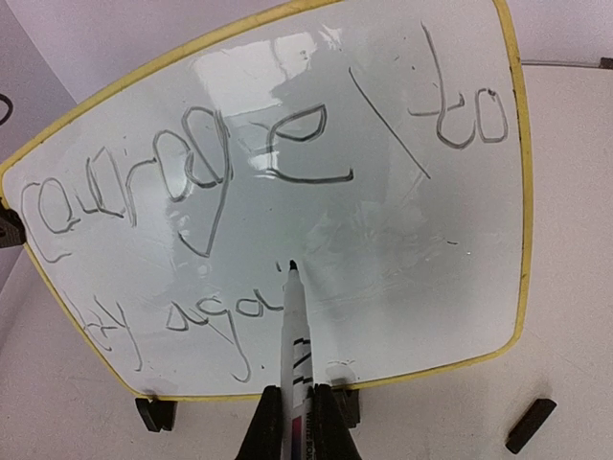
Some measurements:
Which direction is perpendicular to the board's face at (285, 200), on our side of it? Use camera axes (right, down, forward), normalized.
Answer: (-0.07, 0.45, -0.89)
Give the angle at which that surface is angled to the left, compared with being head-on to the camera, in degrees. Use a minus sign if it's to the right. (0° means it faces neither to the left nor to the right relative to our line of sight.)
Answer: 8
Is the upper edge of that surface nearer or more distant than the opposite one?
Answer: Nearer
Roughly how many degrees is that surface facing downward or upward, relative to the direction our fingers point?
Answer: 0°
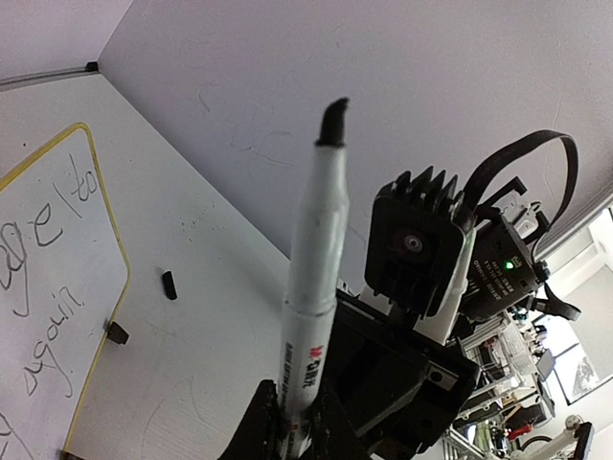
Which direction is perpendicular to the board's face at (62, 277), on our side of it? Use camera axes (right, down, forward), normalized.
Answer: (1.00, 0.04, 0.07)
